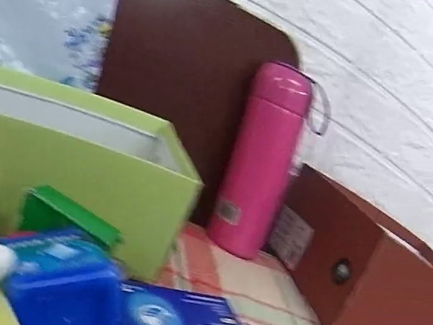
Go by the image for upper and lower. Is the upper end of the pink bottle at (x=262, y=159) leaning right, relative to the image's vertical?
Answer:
Yes.
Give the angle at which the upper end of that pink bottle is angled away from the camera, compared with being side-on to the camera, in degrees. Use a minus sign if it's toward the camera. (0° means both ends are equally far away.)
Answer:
-3
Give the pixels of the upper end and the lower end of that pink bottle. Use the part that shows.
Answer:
(x=286, y=64) and (x=229, y=252)
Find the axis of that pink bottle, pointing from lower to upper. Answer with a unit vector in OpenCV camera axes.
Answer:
[0.33, -0.94, -0.10]
